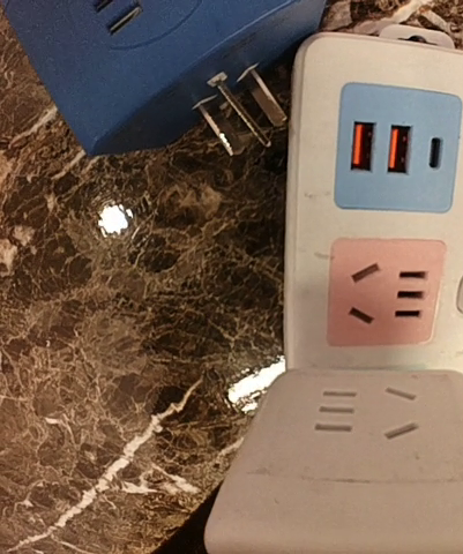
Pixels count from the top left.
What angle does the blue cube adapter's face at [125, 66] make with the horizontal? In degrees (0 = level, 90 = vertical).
1°
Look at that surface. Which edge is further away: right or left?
the left edge
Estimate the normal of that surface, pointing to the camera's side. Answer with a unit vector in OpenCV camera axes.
[-0.15, 0.35, -0.93]
